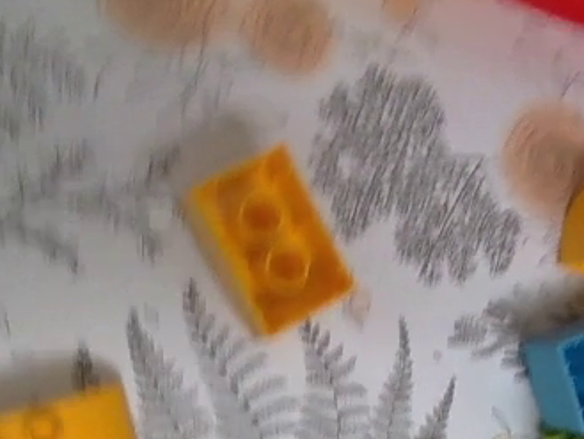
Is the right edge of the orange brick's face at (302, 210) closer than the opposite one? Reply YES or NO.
NO

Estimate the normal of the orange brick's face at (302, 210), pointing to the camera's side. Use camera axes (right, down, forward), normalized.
x=0.24, y=-0.10, z=-0.97

